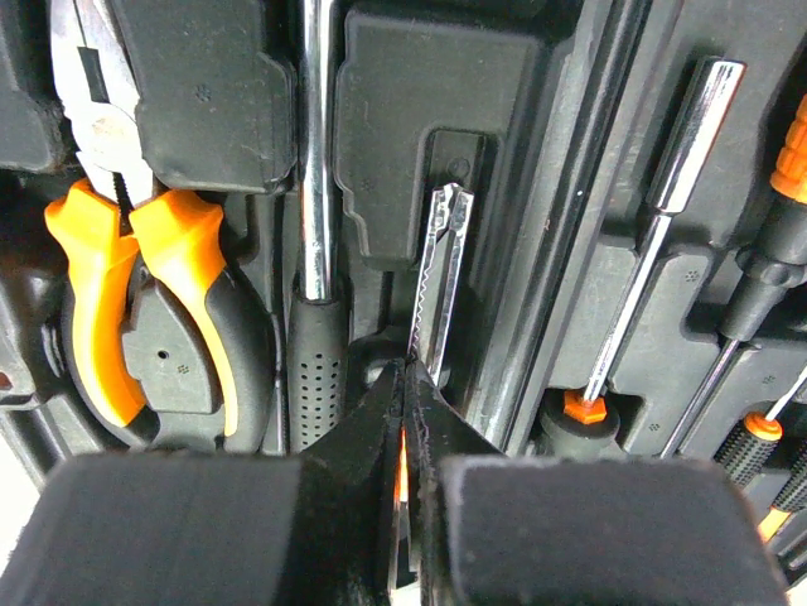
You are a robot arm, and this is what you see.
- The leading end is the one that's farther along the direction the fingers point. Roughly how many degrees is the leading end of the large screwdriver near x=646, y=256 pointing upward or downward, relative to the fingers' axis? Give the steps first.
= Ends: upper x=721, y=59; lower x=582, y=422
Axis, lower to upper (right, down, forward): (0.08, -0.84, -0.53)
Fingers: (0.01, -0.76, 0.65)
Result: up by 73 deg
